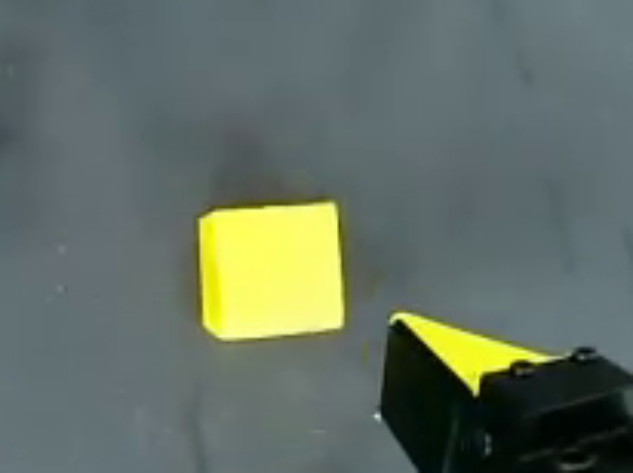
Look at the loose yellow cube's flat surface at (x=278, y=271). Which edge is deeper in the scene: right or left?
Right

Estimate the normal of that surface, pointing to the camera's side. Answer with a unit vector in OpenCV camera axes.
x=0.31, y=-0.04, z=-0.95

